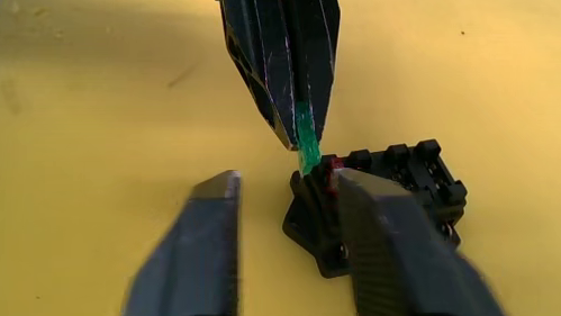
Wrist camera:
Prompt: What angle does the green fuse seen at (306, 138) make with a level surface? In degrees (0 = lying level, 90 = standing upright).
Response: 23 deg

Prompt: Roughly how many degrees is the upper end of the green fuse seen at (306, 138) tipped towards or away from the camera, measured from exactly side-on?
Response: 15 deg away

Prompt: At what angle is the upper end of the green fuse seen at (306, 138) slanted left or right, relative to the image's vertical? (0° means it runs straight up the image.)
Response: 9 deg left

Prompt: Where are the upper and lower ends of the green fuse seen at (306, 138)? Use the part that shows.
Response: (301, 102) and (312, 173)

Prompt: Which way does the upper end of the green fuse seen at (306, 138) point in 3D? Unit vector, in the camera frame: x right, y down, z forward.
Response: (-0.13, -0.96, 0.23)

